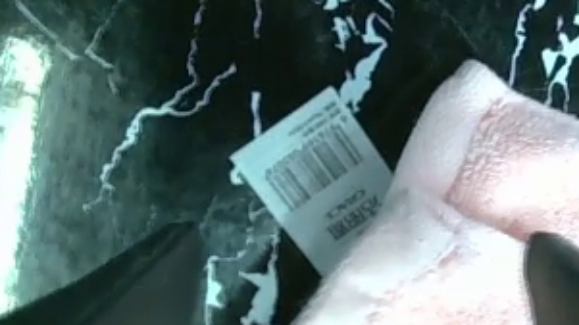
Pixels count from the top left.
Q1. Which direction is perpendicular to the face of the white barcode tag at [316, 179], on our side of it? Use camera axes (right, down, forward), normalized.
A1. x=0.09, y=0.31, z=-0.95

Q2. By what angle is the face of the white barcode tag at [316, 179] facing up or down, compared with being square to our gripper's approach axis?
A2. up by 33 degrees

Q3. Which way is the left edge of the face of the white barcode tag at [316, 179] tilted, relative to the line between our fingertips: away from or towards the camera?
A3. towards

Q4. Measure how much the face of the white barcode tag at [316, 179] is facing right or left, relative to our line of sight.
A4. right by 7 degrees

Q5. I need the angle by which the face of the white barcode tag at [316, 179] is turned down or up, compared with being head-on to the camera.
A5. down by 19 degrees

